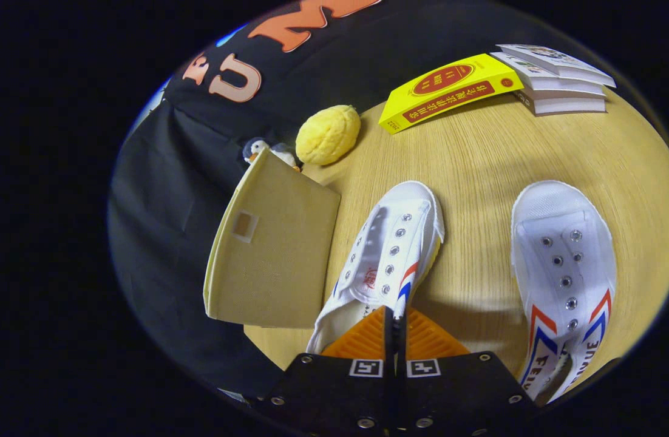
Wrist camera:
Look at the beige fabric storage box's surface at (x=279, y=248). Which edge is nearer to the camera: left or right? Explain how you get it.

Normal (right, down, forward): (0.69, -0.20, -0.69)
Result: the left edge

